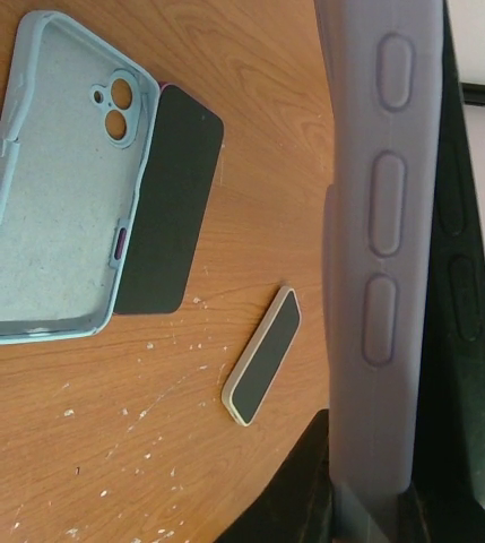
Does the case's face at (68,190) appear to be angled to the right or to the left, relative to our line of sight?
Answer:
to the right
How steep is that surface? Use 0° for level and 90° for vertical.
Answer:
2°
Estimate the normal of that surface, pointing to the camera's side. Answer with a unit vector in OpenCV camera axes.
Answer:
x=0.85, y=0.20, z=-0.49
